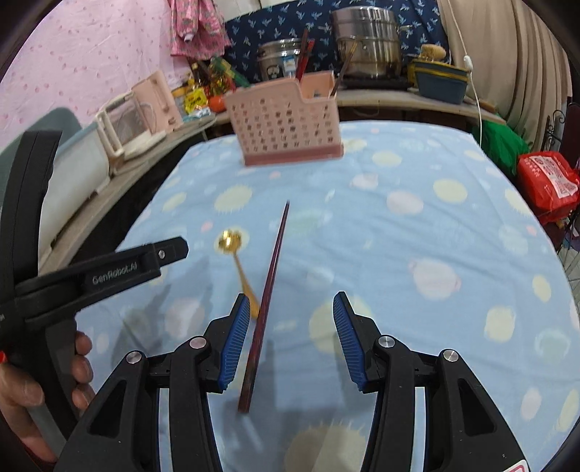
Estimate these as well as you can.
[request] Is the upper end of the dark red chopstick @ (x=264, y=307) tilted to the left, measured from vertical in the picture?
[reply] no
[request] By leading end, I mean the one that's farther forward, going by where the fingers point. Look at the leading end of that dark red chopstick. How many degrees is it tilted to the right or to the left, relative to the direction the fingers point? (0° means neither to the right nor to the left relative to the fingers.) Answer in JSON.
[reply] {"direction": "right", "degrees": 8}
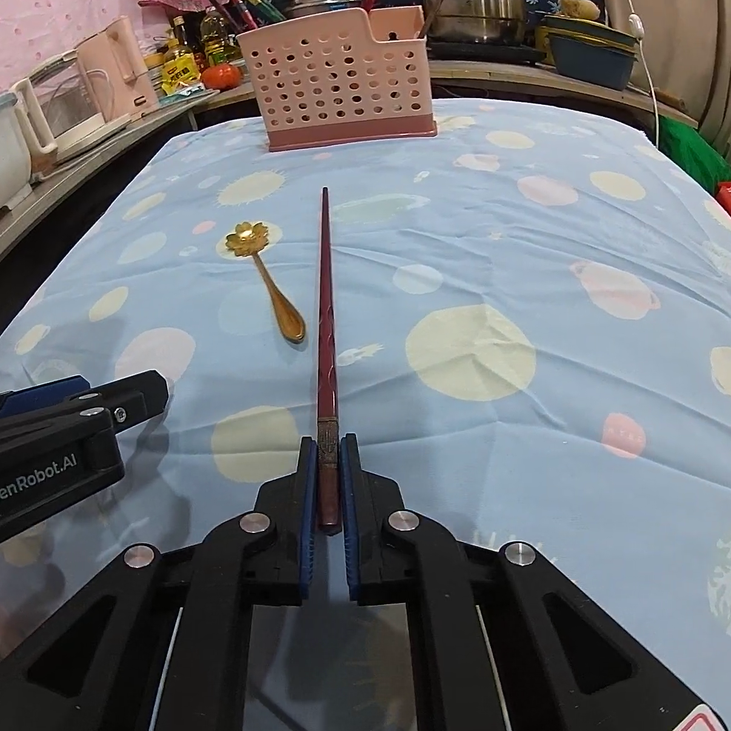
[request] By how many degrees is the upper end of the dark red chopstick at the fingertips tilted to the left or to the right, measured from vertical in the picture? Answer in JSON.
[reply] {"direction": "left", "degrees": 1}
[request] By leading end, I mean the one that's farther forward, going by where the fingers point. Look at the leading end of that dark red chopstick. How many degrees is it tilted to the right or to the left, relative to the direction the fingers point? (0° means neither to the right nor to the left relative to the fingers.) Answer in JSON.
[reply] {"direction": "left", "degrees": 1}
